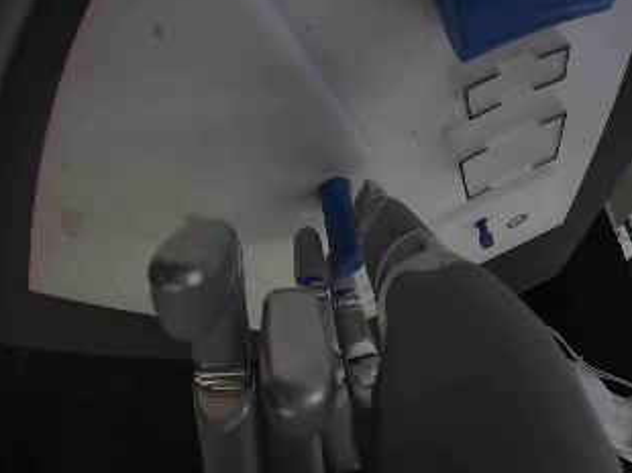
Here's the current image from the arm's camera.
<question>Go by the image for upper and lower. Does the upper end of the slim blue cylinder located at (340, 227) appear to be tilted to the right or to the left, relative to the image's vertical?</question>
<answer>left</answer>
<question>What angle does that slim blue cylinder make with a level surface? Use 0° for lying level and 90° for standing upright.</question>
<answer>83 degrees</answer>
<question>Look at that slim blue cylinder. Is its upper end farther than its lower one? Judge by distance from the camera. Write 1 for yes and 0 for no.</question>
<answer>1</answer>
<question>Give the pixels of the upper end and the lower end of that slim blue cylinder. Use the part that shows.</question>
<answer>(332, 178) and (350, 276)</answer>
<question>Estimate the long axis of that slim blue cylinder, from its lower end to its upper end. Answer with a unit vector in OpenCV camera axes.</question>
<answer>(-0.18, -0.88, 0.44)</answer>
